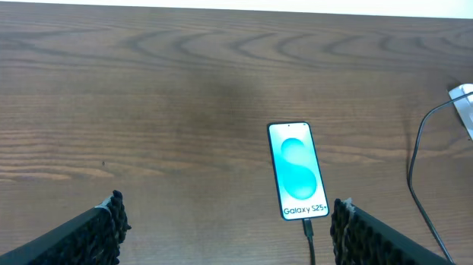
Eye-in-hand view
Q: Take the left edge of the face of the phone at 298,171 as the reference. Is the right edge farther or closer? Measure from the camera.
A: Farther
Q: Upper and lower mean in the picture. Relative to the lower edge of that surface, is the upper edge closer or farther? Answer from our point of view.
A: Farther
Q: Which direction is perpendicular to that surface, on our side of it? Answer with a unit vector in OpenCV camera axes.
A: x=0.10, y=-0.37, z=-0.92
